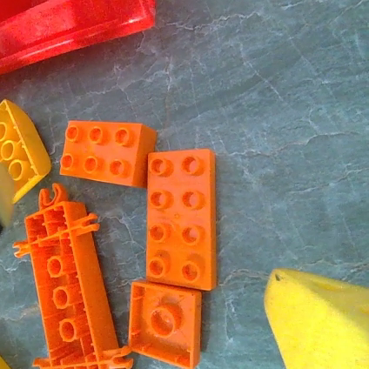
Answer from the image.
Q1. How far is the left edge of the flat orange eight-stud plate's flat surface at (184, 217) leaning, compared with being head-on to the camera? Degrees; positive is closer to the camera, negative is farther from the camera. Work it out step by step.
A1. Normal (right, down, forward): [-0.32, -0.12, -0.94]
Result: -19

